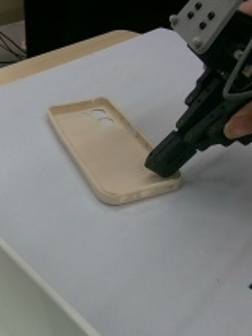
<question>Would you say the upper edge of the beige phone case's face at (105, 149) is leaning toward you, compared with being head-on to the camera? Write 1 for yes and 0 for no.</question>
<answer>0</answer>
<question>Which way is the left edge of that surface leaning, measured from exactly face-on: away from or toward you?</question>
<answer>Toward.</answer>
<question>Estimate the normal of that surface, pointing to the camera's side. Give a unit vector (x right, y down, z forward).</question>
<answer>(0.13, -0.79, -0.60)</answer>
